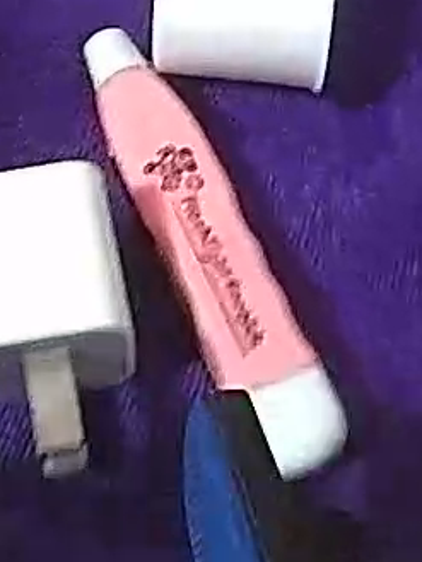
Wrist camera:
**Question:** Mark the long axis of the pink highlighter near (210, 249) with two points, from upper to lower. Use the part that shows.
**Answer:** (98, 32) and (318, 468)

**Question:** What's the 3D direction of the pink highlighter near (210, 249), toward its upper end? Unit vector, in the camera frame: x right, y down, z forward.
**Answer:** x=-0.41, y=-0.83, z=0.37

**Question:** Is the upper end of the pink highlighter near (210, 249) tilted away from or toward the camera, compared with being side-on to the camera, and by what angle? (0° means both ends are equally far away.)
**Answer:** 24 degrees away

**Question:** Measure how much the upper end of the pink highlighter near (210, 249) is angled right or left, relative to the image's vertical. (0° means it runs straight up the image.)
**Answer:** 27 degrees left

